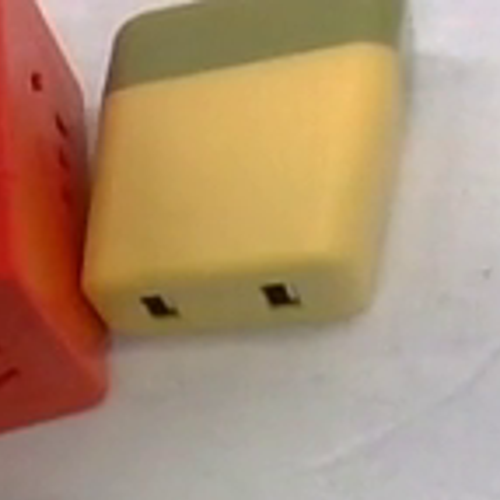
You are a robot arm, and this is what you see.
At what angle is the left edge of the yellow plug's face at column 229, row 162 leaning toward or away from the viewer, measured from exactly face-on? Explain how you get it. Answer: Normal (right, down, forward): (-0.16, -0.36, -0.92)
Result: Away from the viewer by 11°
